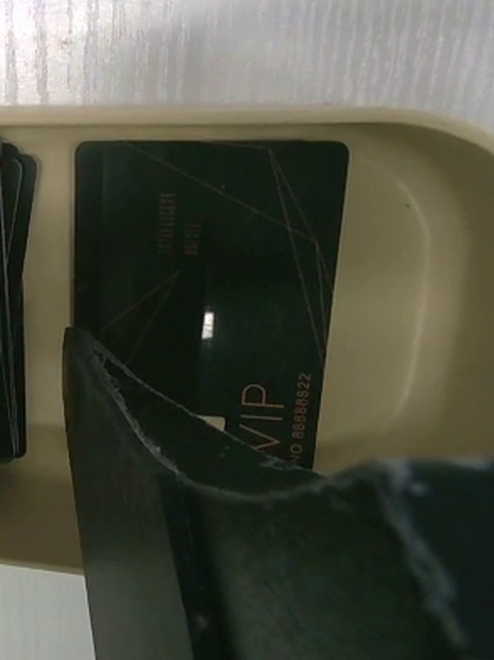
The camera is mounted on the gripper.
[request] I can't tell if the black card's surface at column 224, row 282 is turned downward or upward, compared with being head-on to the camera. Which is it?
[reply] Down.
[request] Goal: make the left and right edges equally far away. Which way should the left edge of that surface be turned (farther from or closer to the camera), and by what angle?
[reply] Turn it farther from the camera by 3°.
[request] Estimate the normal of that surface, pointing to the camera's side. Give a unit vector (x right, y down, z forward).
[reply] (0.08, 0.34, -0.94)
